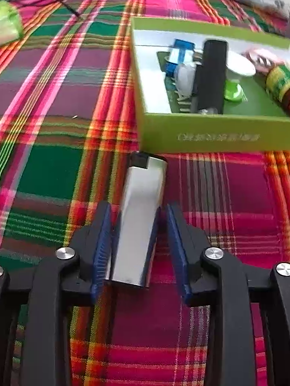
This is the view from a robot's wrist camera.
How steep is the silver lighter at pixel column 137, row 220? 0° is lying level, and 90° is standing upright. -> 2°
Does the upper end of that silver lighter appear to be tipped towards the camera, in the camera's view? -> no
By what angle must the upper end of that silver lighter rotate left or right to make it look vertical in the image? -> turn it 11° left
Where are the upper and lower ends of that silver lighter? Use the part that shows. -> column 150, row 154 and column 124, row 285
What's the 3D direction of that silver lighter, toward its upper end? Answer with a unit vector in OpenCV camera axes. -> x=0.17, y=-0.89, z=0.43
